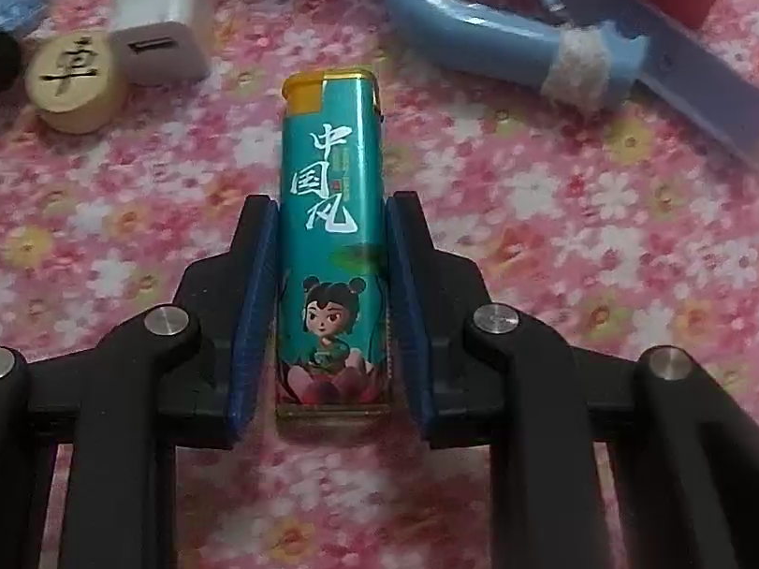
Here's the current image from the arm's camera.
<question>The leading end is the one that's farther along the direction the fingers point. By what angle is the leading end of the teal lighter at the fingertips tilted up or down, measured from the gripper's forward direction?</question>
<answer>Up by 41 degrees.</answer>
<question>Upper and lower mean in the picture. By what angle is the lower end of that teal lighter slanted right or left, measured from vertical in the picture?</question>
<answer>0 degrees.</answer>
